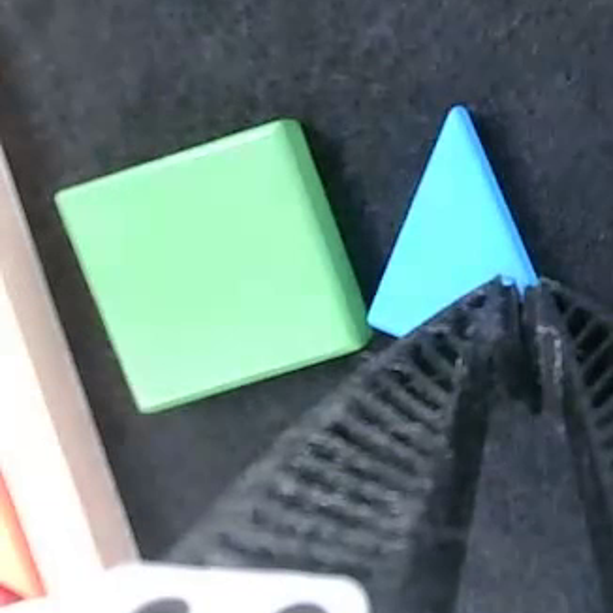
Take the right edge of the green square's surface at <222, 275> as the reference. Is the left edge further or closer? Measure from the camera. further
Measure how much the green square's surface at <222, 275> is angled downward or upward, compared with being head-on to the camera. down by 14 degrees
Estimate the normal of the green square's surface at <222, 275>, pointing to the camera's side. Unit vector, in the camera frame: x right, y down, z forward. [-0.35, 0.25, -0.90]
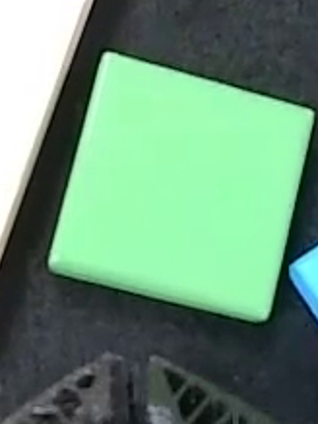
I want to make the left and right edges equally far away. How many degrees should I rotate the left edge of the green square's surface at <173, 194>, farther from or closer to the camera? turn it farther from the camera by 6 degrees
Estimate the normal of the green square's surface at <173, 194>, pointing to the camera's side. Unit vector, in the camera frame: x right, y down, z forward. [0.08, -0.15, -0.98]
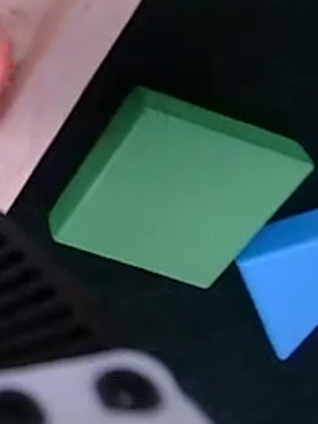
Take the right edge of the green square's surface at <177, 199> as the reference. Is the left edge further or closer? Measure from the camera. closer
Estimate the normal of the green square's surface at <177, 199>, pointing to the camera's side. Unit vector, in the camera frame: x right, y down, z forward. [0.23, 0.68, -0.70]
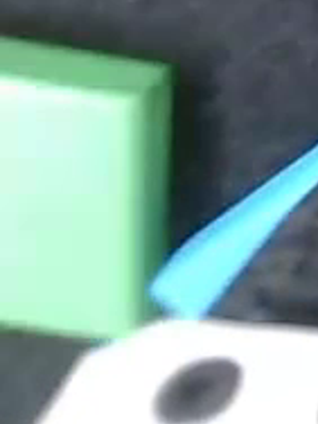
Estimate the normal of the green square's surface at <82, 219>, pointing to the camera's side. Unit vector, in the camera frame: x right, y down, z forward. [-0.38, 0.56, -0.73]
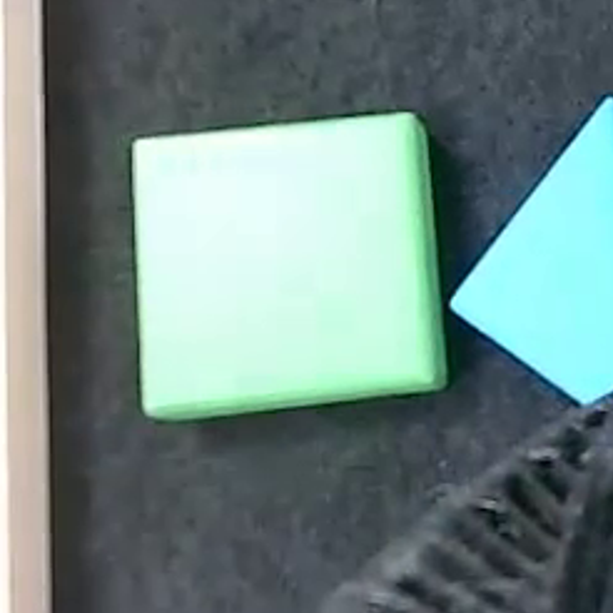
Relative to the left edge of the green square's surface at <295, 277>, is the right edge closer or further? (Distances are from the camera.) closer
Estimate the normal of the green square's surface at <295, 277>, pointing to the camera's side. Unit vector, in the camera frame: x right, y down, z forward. [-0.33, -0.13, -0.93]
